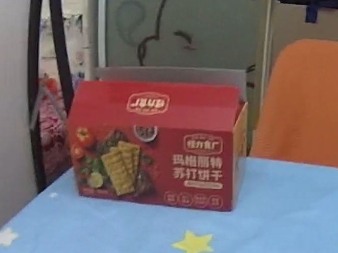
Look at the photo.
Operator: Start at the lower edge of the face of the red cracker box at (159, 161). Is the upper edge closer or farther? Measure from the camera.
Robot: Closer
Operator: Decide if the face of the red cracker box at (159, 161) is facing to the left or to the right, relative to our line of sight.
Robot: Left
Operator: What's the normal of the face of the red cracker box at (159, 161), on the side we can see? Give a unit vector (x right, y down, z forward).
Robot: x=-0.31, y=0.32, z=-0.89
